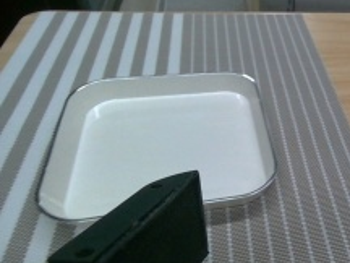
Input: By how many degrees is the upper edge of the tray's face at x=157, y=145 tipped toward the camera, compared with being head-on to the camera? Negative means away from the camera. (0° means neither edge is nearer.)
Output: -47
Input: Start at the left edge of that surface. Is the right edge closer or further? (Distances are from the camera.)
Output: Closer.
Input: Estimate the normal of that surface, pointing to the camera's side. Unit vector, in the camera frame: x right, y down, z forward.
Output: x=-0.18, y=-0.74, z=-0.65
